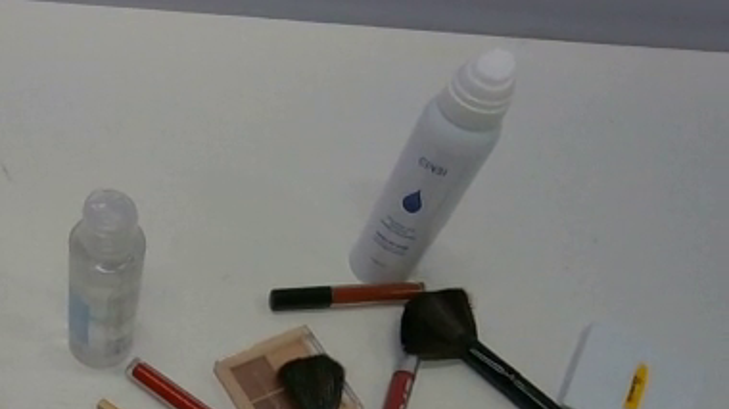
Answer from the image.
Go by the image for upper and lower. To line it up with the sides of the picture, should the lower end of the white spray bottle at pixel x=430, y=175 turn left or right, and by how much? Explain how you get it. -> Ends: lower x=367, y=283; upper x=503, y=50
Result: Turn it right by 30 degrees
